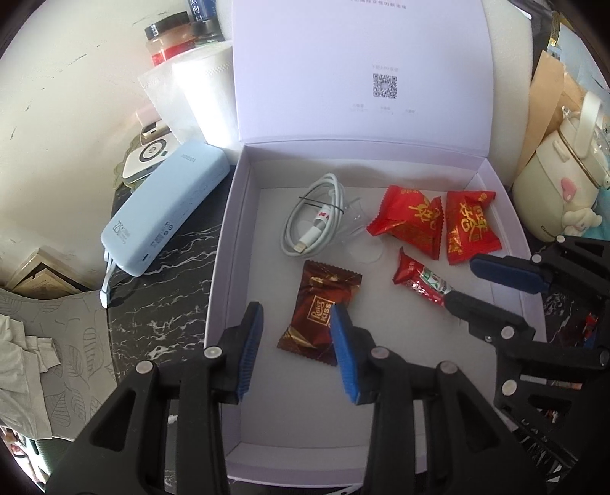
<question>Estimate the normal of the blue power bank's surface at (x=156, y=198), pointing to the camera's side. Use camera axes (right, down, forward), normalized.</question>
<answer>x=0.01, y=-0.41, z=-0.91</answer>
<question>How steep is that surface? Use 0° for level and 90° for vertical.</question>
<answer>4°.</answer>
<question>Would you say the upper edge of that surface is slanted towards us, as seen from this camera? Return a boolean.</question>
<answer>False</answer>
